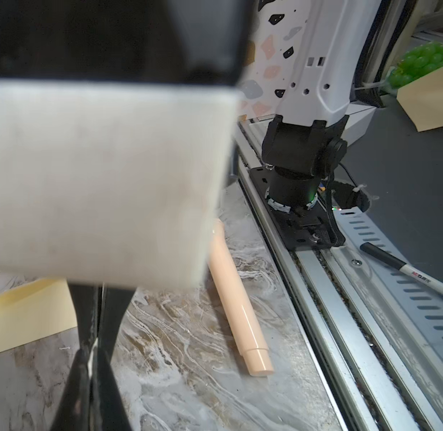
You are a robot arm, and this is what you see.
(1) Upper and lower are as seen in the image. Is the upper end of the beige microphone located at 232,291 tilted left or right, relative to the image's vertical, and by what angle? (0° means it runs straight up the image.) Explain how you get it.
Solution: Ends: upper 208,222; lower 261,376
Result: Left by 19°.
